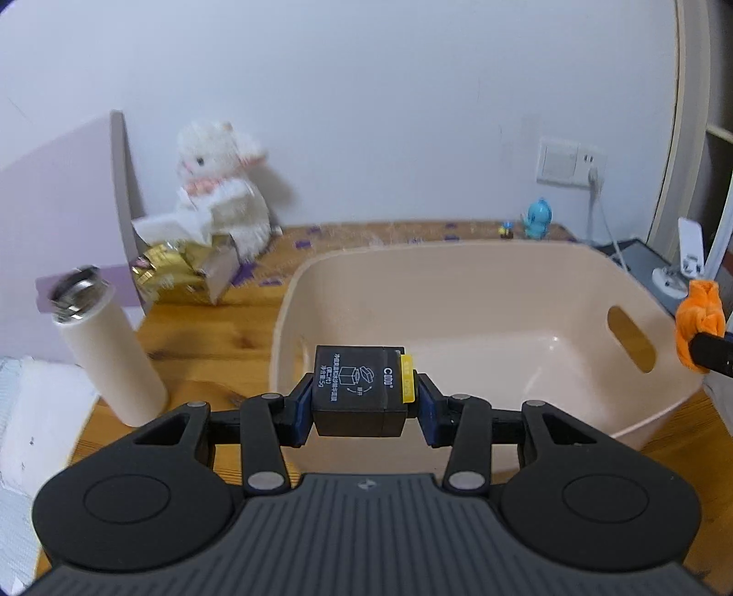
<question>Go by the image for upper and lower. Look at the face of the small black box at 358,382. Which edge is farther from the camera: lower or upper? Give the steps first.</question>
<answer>Normal (right, down, forward): (0.01, -0.73, -0.69)
Result: the upper edge</answer>
